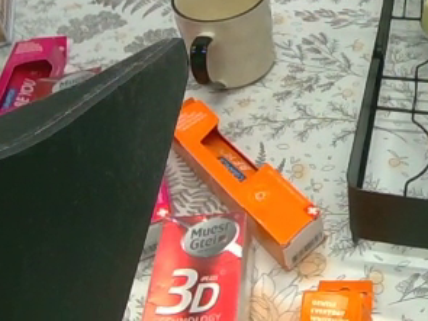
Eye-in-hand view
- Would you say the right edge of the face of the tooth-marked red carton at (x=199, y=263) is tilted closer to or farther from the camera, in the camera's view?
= Closer to the camera.
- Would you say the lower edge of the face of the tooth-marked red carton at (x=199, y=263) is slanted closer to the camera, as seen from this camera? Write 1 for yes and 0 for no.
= 1
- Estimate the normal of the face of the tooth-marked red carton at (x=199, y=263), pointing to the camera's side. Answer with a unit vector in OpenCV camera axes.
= x=-0.18, y=-0.64, z=-0.75
